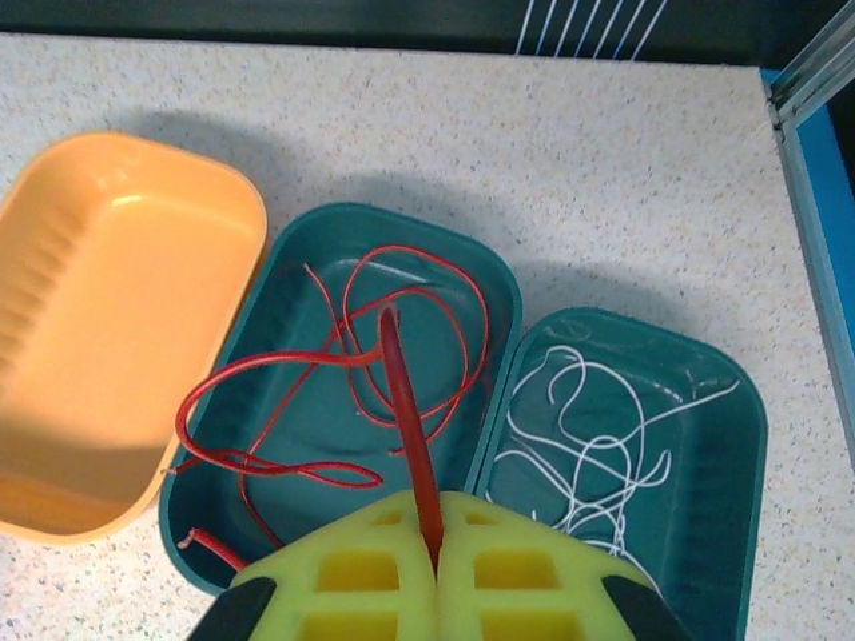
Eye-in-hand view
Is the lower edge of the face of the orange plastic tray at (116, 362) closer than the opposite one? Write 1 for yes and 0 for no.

1

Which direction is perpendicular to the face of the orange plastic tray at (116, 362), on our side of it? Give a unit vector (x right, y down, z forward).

[0.08, -0.29, -0.95]

